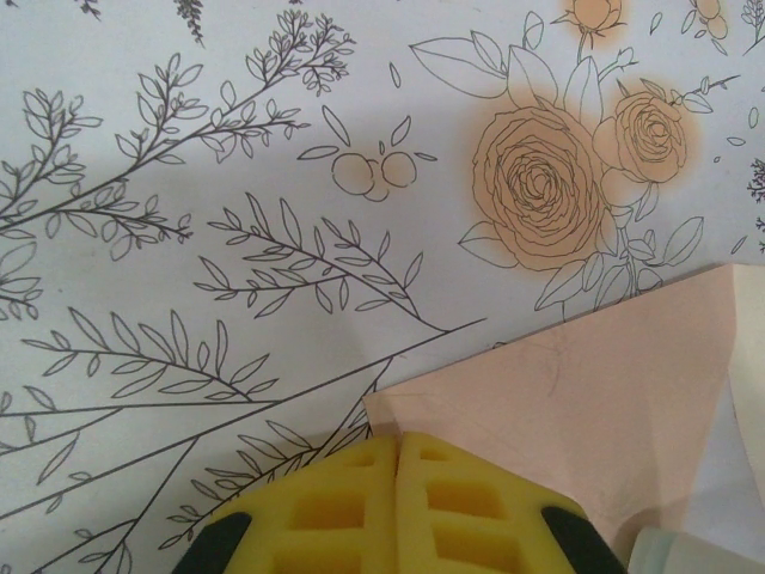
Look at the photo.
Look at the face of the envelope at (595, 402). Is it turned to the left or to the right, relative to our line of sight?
To the right

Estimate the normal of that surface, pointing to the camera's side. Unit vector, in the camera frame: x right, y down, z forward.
[0.30, -0.15, -0.94]

